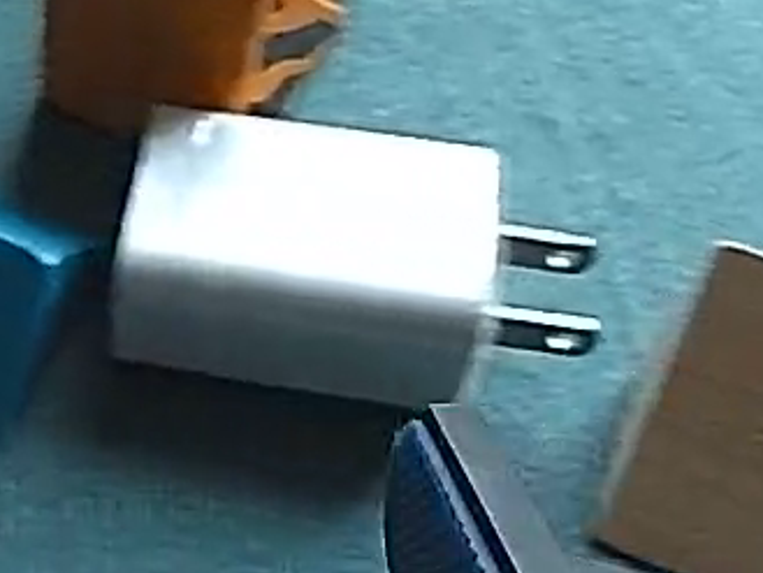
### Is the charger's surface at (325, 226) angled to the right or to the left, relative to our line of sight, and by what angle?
to the right by 10°

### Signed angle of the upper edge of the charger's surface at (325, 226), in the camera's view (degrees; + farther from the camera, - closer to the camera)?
37

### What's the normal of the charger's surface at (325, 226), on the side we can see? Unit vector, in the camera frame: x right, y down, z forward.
[0.17, -0.56, -0.81]

